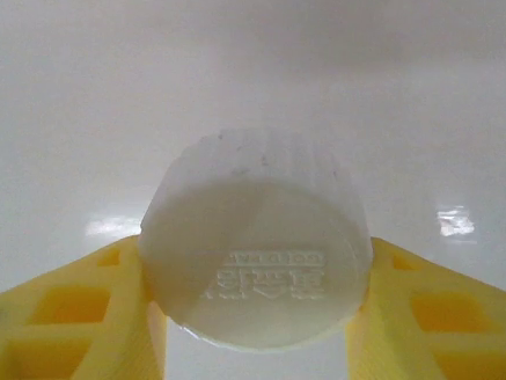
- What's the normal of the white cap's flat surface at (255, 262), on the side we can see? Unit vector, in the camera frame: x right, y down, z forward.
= x=-0.05, y=0.50, z=-0.87
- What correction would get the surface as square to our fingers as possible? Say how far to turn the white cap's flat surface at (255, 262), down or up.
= Turn it down by 8 degrees
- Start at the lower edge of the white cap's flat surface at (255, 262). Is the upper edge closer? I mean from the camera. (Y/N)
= Y
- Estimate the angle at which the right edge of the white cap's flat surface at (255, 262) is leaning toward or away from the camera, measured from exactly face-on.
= Toward the camera by 3 degrees
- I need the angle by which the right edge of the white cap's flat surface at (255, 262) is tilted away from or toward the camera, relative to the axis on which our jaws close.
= Toward the camera by 2 degrees
